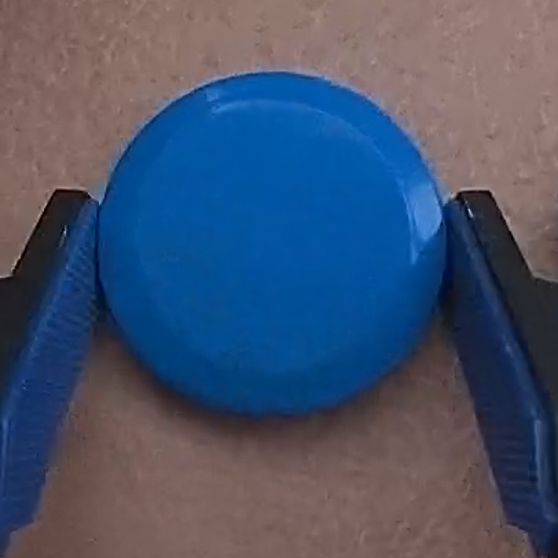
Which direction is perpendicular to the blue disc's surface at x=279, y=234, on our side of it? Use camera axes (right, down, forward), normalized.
x=-0.06, y=0.01, z=-1.00

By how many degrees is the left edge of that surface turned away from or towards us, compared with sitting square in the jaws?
away by 5 degrees

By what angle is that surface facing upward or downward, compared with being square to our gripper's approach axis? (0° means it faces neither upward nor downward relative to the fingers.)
up by 33 degrees

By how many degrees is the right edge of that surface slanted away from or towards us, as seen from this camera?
towards by 4 degrees

